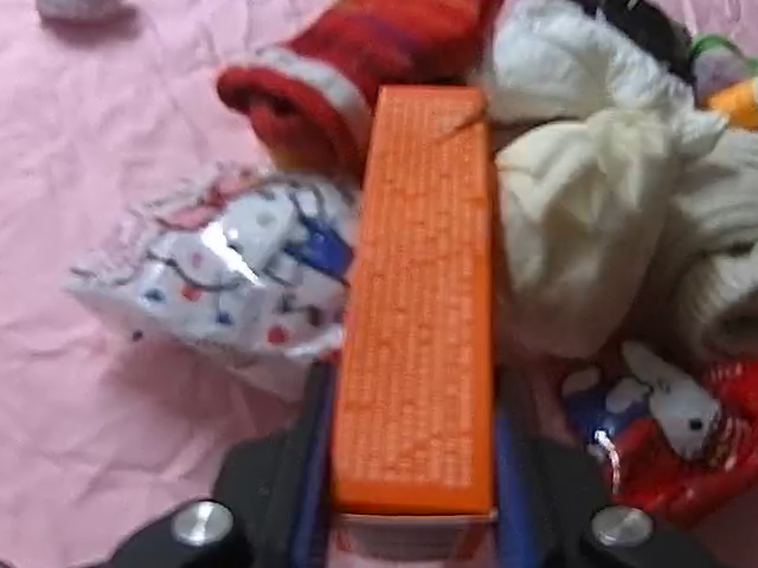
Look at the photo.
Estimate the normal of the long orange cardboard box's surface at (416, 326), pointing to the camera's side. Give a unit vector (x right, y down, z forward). (0.02, -0.58, -0.81)
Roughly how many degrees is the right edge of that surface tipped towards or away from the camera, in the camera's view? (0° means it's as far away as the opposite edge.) 4° away
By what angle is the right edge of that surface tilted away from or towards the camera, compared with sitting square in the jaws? 2° away
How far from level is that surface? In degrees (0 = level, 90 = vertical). 5°
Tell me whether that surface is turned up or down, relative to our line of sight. up
